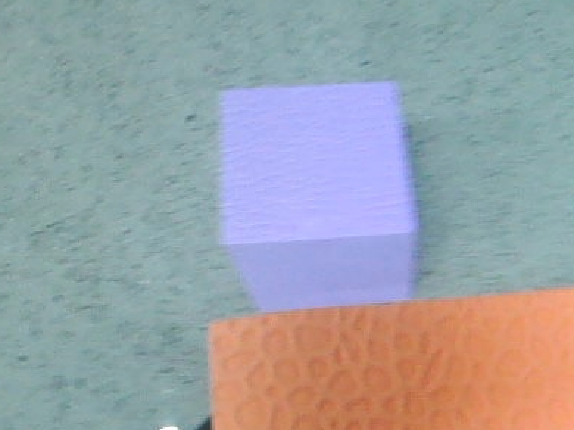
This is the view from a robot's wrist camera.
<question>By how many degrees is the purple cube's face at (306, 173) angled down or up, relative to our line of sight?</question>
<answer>up by 33°</answer>
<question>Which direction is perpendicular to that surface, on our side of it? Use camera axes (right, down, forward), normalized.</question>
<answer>x=-0.14, y=-0.49, z=-0.86</answer>
